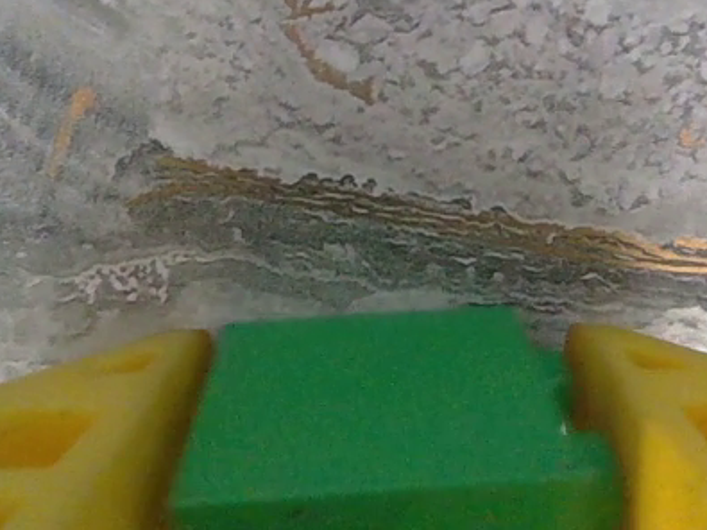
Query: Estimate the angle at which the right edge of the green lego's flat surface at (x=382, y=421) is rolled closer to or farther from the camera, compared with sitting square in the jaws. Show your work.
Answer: Normal (right, down, forward): x=-0.04, y=-0.86, z=-0.51
Line between the fingertips: x=1.00, y=0.00, z=-0.05
Result: closer by 1°
